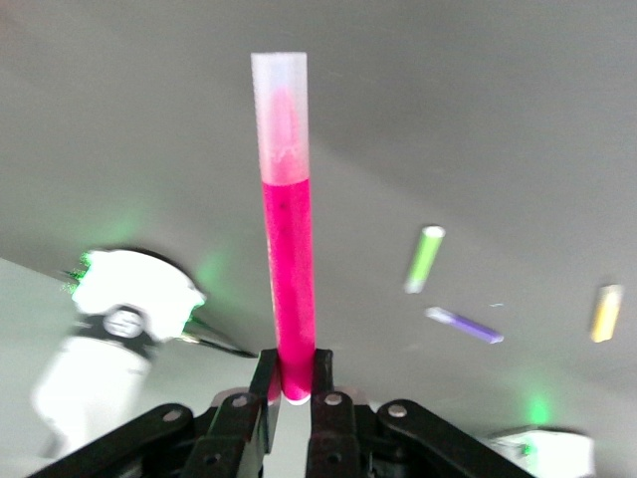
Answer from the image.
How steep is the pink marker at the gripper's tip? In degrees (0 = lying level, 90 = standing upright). 25 deg
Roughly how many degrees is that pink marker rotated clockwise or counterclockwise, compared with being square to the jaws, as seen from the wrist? 1 deg counterclockwise
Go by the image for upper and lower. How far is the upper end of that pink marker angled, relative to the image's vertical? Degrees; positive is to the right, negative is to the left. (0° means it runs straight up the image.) -4
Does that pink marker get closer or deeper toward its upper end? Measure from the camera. closer
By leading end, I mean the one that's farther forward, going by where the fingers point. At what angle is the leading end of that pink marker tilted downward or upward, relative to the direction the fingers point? 70 deg downward
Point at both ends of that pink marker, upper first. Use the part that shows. column 274, row 53 and column 301, row 403
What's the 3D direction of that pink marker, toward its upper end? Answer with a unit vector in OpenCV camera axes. (-0.04, -0.91, -0.42)
